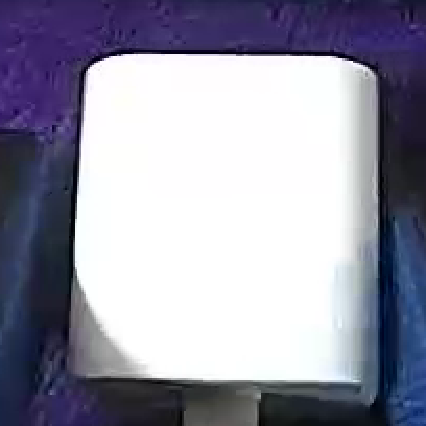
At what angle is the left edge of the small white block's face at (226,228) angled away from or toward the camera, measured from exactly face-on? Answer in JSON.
{"direction": "away", "degrees": 4}
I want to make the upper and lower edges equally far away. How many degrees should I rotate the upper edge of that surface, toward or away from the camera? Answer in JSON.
{"turn": "toward", "degrees": 13}
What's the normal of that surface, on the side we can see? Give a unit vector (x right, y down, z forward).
x=-0.08, y=-0.24, z=-0.97
